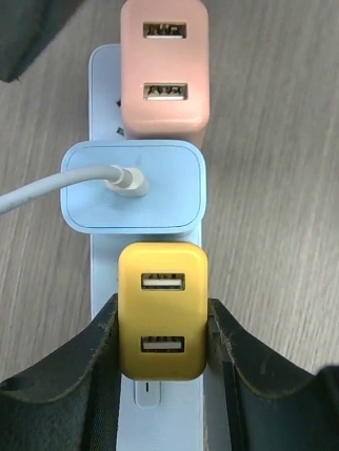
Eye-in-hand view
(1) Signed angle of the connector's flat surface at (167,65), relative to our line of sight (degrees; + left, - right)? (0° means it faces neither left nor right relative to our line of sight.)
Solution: 1
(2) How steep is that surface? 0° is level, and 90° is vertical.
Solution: 7 degrees
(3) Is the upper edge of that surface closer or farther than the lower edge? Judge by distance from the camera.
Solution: Farther
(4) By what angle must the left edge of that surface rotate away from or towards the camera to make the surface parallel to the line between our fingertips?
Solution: Turn it towards the camera by 1 degree
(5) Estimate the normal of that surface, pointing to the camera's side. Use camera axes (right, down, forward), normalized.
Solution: [-0.02, -0.09, -1.00]
